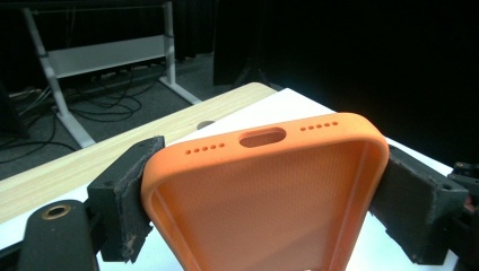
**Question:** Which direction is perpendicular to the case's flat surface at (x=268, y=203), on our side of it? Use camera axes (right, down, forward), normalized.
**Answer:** x=0.13, y=0.60, z=-0.79

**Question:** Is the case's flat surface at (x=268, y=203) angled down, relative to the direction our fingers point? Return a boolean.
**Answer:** True

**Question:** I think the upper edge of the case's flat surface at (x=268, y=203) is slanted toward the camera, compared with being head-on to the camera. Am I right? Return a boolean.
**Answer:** True

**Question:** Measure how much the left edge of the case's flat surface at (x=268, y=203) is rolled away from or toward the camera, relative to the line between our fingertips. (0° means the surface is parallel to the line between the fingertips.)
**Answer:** Toward the camera by 7°

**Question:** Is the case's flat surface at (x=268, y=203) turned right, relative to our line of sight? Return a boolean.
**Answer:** True

